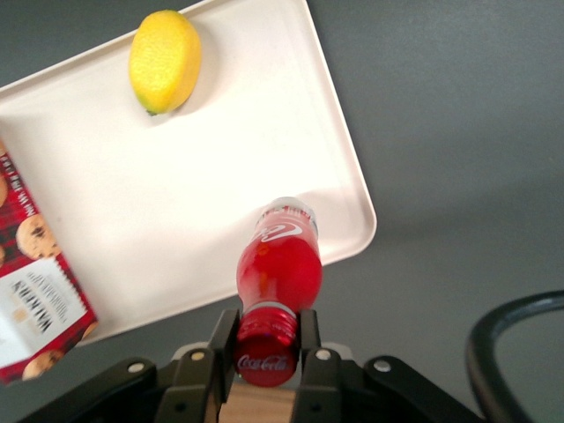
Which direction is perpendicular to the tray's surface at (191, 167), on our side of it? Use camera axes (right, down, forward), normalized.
[-0.03, 0.21, -0.98]
